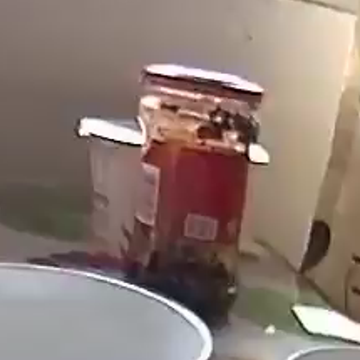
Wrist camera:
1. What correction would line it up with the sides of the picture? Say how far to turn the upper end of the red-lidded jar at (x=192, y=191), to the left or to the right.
Turn it 7° to the left
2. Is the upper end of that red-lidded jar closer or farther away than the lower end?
Closer
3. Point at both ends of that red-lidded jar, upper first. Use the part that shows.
(x=205, y=69) and (x=176, y=314)
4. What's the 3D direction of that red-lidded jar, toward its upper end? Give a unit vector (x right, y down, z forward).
x=0.15, y=-0.98, z=-0.14
